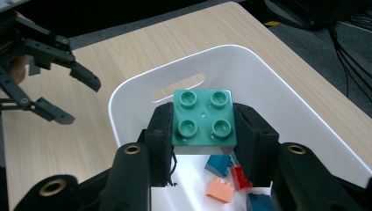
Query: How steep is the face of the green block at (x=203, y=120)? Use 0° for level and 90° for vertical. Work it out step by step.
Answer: Normal (right, down, forward): [-0.02, -0.47, -0.88]
Up: [0.04, -0.51, -0.86]
Result: 5°
